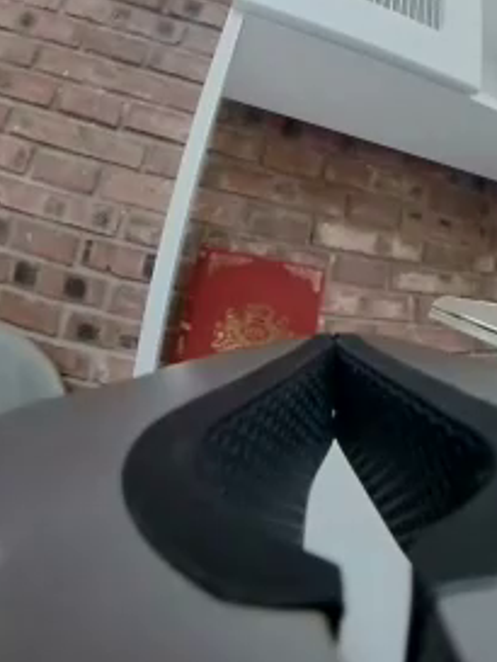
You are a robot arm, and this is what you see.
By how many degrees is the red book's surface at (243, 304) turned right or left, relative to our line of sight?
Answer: Right by 7°.
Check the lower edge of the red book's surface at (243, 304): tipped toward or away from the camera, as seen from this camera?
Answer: Away.
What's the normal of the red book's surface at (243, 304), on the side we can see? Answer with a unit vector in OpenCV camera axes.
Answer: (0.13, 0.26, -0.96)
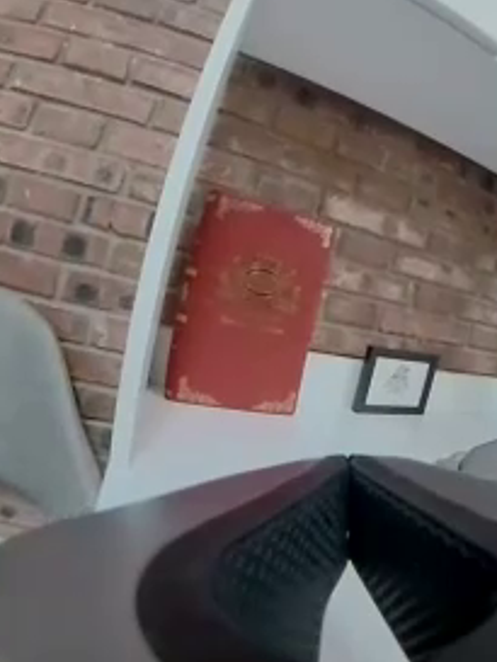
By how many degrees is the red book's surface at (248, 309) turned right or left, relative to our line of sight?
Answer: Right by 9°.
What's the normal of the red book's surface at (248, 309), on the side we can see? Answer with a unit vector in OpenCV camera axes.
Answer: (0.15, 0.17, -0.97)
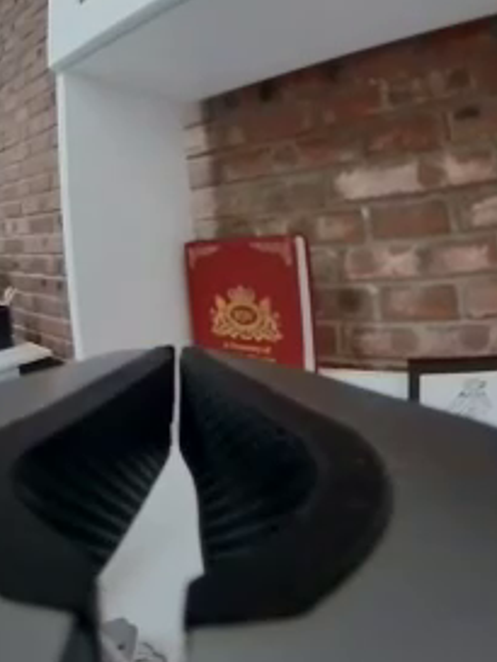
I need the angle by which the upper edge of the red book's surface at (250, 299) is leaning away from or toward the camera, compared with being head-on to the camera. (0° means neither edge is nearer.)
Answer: Toward by 16°.
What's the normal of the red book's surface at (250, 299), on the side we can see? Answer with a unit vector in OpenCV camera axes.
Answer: (-0.48, 0.31, -0.82)
